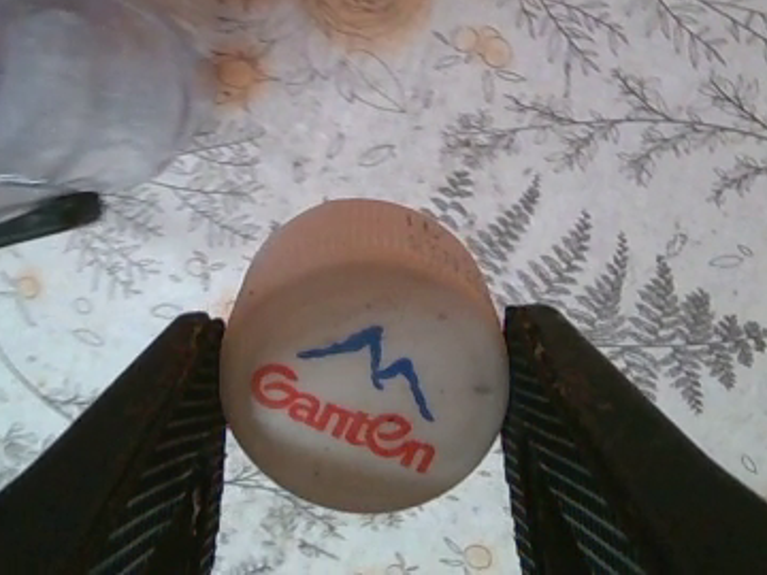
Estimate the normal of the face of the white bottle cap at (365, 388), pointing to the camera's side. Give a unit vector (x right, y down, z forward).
[0.05, 0.46, -0.88]

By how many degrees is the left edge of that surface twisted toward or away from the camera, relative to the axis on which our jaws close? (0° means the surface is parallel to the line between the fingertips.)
1 deg toward the camera.

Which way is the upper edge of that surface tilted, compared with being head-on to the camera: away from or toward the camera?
Toward the camera.

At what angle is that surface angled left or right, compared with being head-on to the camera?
2 deg right.

